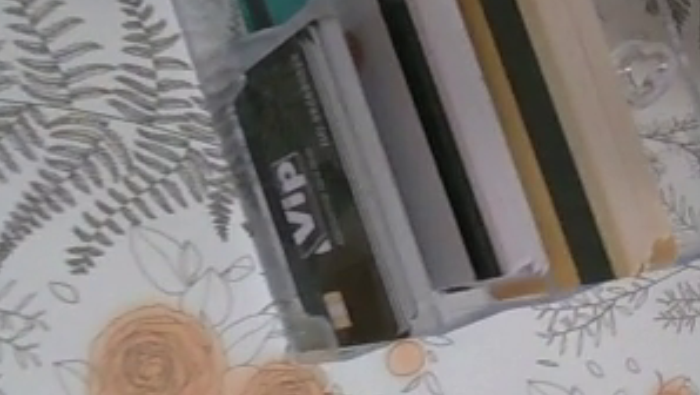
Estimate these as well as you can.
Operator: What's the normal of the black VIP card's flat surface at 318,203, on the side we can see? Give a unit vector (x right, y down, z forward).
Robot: x=-0.76, y=0.25, z=-0.60
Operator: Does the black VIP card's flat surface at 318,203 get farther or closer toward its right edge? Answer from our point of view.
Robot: closer
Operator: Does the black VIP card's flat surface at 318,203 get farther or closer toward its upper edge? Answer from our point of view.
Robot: closer
